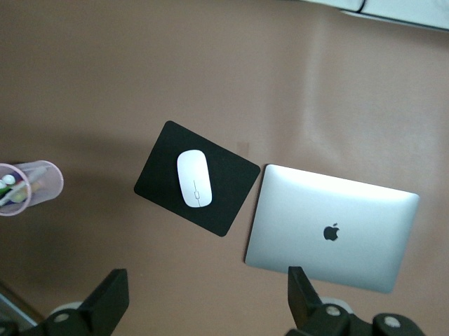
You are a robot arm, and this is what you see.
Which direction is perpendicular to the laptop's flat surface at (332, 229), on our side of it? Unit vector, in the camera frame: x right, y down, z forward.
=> x=-0.04, y=0.11, z=-0.99
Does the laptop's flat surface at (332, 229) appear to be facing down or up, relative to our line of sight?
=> down
